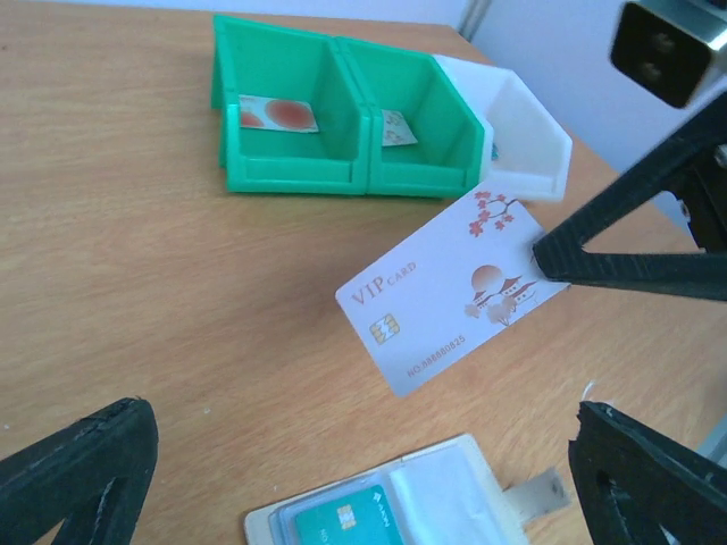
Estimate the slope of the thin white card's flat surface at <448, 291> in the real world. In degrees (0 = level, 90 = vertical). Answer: 48°.
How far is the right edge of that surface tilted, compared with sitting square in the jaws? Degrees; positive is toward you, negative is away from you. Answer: 21
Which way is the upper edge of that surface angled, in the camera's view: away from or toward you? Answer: Away.
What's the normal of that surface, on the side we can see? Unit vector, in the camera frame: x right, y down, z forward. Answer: x=-0.37, y=-0.19, z=-0.91
